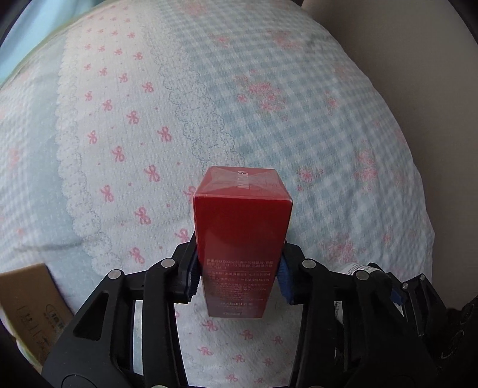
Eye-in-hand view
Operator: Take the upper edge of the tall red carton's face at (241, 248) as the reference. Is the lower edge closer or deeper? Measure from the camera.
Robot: deeper
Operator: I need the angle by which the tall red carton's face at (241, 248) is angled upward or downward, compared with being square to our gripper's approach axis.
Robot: 6° downward
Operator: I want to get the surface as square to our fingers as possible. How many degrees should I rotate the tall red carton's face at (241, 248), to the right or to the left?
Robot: turn it 1° to the right
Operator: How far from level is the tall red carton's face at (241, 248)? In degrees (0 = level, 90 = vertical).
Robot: 33°
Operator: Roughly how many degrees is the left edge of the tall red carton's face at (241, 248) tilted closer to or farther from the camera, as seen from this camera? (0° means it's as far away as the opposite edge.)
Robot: 0°
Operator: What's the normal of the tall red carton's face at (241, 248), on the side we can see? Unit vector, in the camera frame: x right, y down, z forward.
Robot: x=-0.01, y=0.42, z=-0.91
